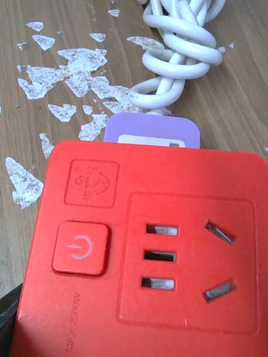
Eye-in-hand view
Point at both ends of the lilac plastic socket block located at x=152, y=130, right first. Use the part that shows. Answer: x=201, y=135 and x=105, y=125
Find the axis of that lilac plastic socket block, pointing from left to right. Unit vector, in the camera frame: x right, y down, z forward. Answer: x=0.99, y=0.10, z=-0.04
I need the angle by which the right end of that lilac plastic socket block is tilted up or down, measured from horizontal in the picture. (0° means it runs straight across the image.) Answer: Down by 6°.
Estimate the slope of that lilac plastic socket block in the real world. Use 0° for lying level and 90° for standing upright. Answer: 0°.
